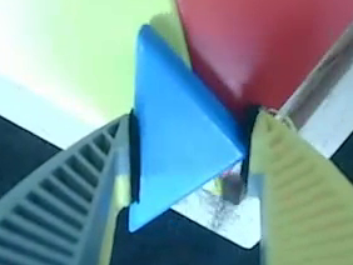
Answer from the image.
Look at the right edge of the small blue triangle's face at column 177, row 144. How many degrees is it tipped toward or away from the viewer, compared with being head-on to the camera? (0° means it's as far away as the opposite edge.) 19° toward the viewer
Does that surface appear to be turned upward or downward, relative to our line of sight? downward
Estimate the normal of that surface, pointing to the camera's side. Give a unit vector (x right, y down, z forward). [-0.30, 0.37, -0.88]
